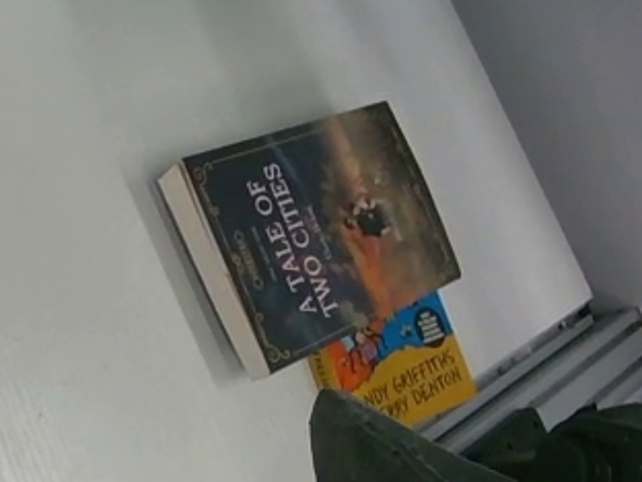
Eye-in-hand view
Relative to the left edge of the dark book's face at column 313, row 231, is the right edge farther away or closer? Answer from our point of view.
farther away

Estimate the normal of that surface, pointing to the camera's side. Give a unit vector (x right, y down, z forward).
[0.67, -0.28, -0.68]

